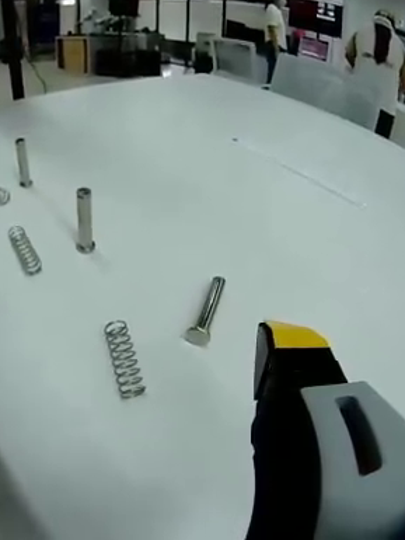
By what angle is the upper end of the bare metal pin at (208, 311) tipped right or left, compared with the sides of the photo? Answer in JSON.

{"direction": "right", "degrees": 21}

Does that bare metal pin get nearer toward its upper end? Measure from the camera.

no

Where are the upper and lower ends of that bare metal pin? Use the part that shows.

(220, 276) and (194, 344)

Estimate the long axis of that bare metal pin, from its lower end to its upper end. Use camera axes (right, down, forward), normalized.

[0.26, -0.65, 0.72]

